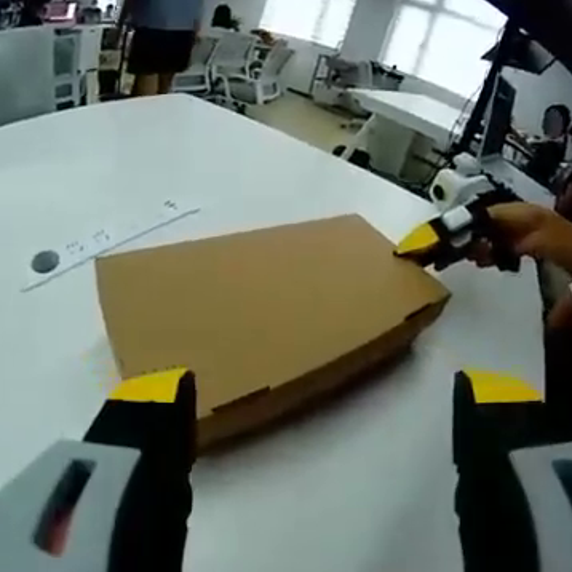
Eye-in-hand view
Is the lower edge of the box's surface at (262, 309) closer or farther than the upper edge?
Closer
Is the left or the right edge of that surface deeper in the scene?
The right edge
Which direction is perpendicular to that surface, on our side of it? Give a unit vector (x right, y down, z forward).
x=0.21, y=-0.71, z=-0.67
